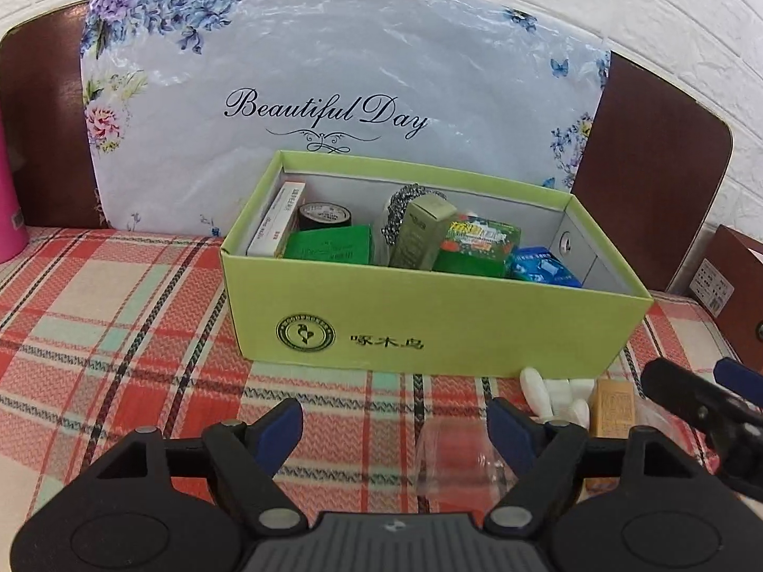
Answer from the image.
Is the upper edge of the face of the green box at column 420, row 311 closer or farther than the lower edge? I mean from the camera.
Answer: Closer
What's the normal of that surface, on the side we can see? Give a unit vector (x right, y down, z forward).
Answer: (0.01, 0.65, -0.76)
